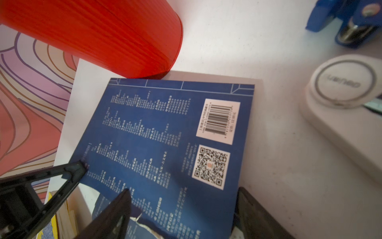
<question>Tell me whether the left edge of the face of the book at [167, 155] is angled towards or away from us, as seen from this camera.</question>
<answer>Away.</answer>
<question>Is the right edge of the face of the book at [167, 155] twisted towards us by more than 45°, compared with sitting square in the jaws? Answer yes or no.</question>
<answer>No.</answer>
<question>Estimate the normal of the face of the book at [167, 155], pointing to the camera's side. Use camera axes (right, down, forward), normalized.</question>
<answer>(-0.38, -0.31, -0.87)</answer>
